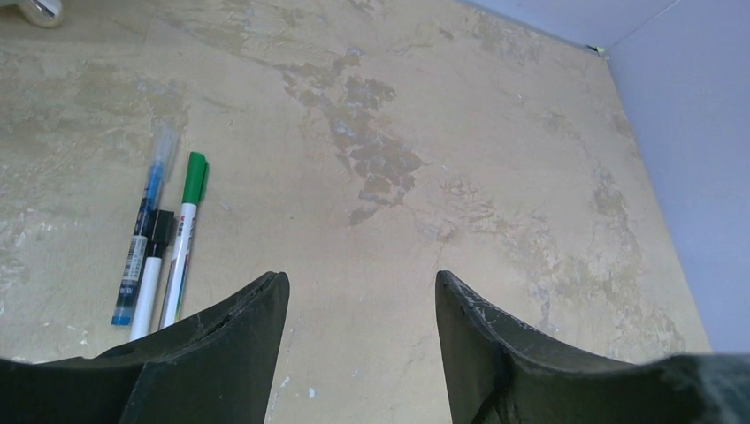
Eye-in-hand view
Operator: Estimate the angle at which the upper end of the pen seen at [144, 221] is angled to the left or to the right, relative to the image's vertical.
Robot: 14 degrees right.
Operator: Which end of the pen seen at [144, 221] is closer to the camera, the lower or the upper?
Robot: Lower.
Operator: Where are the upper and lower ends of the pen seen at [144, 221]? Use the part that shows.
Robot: [169, 124] and [118, 325]
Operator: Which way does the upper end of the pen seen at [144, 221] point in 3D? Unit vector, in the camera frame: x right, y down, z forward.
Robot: (0.01, -0.92, 0.39)
